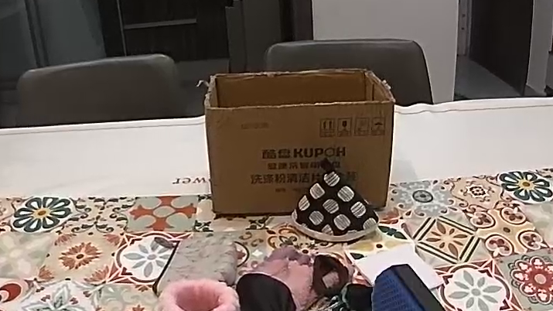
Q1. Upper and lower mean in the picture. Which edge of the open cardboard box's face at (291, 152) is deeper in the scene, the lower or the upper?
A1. the lower edge

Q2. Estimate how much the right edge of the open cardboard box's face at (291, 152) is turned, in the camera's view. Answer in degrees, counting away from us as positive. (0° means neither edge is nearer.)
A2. 4

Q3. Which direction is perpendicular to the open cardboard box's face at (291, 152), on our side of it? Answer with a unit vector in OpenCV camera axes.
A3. [0.03, 0.45, -0.89]

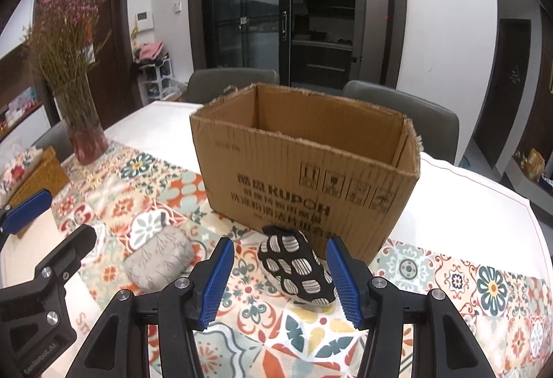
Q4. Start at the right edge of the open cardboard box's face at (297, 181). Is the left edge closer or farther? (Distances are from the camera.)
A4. farther

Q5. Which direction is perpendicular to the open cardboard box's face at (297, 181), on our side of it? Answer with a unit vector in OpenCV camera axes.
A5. [-0.48, 0.59, -0.65]

